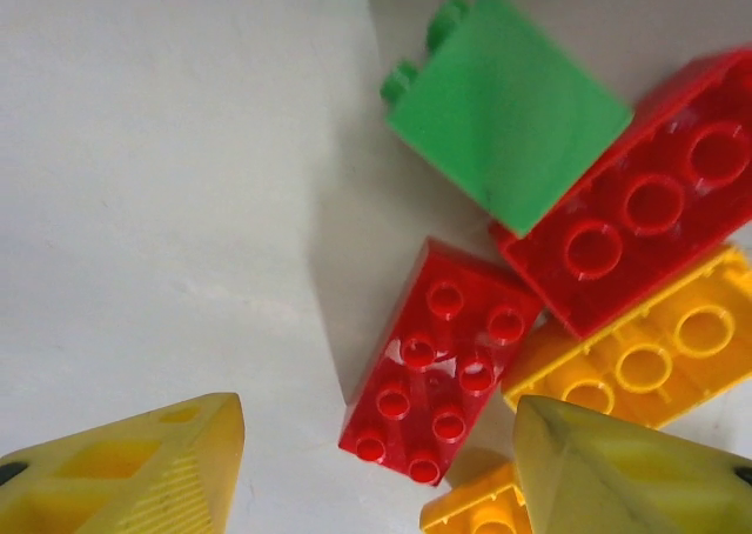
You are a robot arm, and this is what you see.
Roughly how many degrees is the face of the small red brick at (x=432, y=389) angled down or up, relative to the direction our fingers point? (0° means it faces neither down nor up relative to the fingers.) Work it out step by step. Normal (right, down, forward): (-0.11, 0.29, -0.95)
Fingers: (0.01, -0.48, 0.88)
Result: Up by 12 degrees
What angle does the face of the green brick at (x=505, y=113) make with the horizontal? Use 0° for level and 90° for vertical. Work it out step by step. Normal (right, down, forward): (-0.08, 0.30, -0.95)
Up: (-0.08, 0.31, -0.95)
Result: 0 degrees
